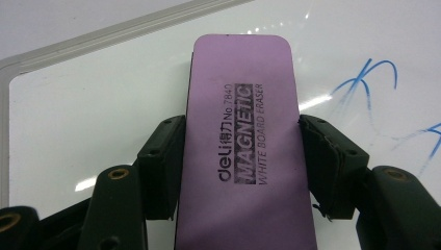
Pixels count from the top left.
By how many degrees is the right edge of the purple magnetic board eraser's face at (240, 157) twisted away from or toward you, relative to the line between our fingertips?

0 deg

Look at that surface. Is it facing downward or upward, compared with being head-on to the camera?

upward

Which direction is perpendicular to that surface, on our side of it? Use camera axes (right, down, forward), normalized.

x=0.00, y=-0.36, z=-0.93

